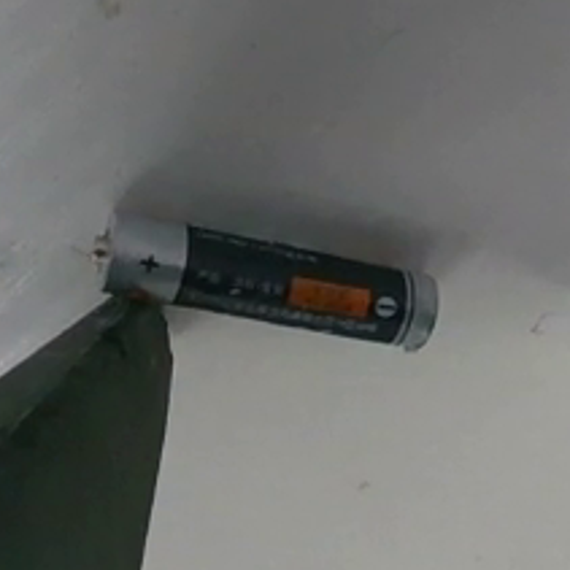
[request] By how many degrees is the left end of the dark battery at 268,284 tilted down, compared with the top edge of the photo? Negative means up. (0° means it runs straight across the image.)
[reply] -12
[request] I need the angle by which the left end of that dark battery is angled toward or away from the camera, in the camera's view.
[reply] 13 degrees toward
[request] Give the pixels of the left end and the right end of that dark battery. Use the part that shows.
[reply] 98,247 and 435,319
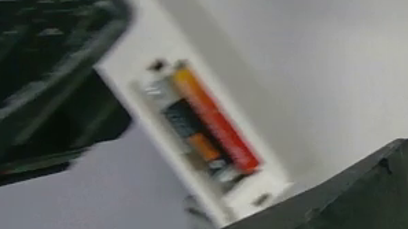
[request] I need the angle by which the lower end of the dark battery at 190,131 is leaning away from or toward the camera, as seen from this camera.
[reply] 17 degrees toward
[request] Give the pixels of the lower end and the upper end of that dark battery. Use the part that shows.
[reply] 233,185 and 145,73
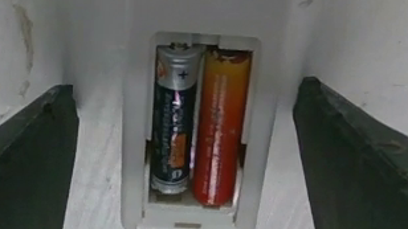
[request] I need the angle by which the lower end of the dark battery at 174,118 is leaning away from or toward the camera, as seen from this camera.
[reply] 38 degrees away
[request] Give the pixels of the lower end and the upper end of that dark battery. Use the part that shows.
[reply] 169,194 and 178,44
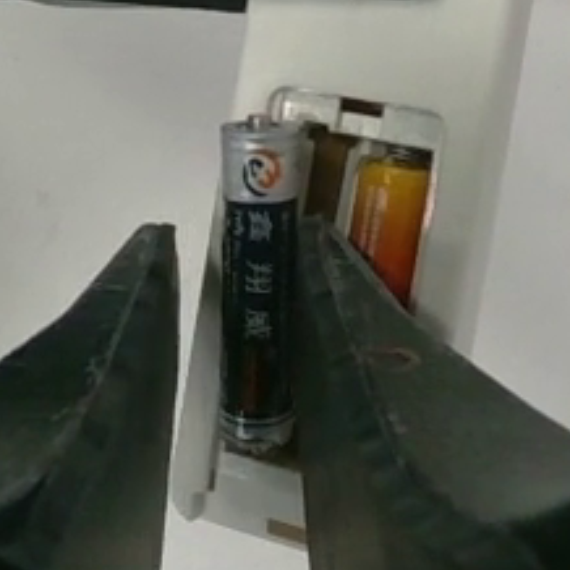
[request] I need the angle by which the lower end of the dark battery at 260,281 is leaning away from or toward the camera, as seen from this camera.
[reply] 13 degrees away
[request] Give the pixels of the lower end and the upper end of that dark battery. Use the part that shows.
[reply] 250,452 and 270,117
